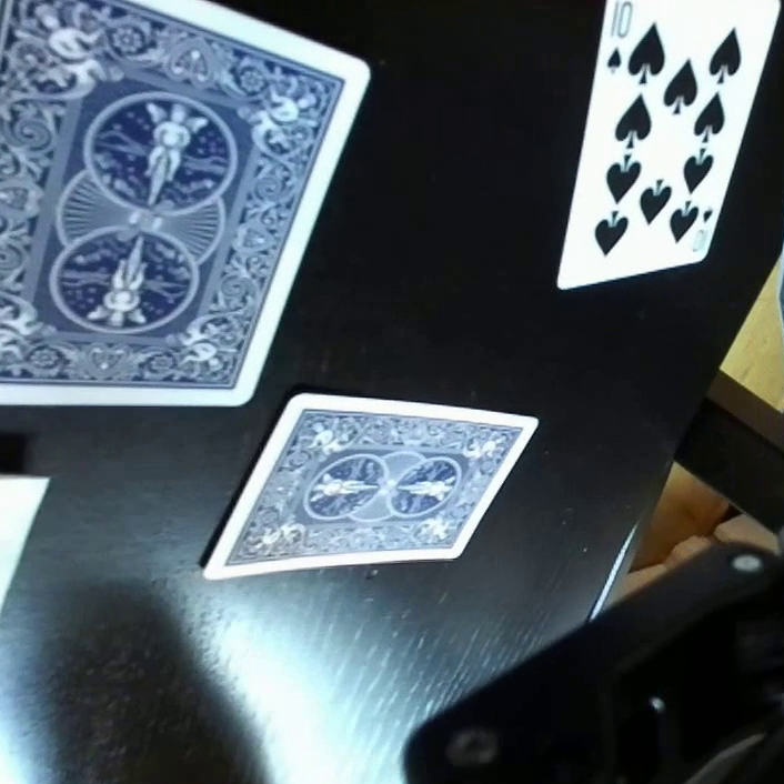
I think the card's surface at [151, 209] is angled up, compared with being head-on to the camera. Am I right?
No.
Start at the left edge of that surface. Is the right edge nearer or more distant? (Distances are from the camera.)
More distant.
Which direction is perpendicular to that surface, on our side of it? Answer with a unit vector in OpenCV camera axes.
x=0.44, y=0.57, z=-0.70
